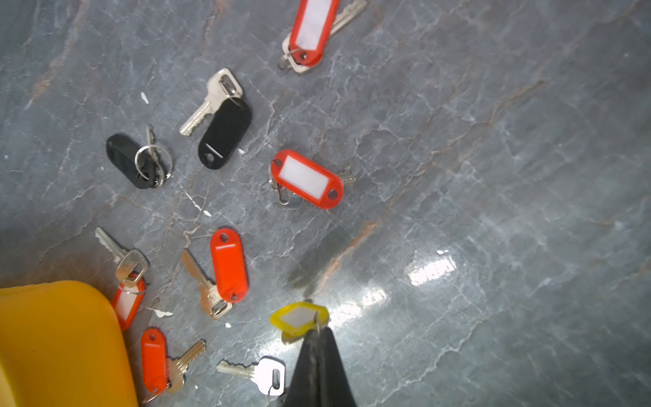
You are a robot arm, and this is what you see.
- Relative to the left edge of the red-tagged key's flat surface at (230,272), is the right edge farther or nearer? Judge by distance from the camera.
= nearer
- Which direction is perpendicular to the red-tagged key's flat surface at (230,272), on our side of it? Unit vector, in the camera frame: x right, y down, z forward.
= x=-0.08, y=0.05, z=-1.00
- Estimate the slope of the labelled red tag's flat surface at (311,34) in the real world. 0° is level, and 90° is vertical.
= 2°
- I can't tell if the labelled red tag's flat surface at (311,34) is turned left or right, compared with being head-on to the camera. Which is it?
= left
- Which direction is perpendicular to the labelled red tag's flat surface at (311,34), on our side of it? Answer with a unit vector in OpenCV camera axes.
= x=-0.11, y=0.06, z=-0.99
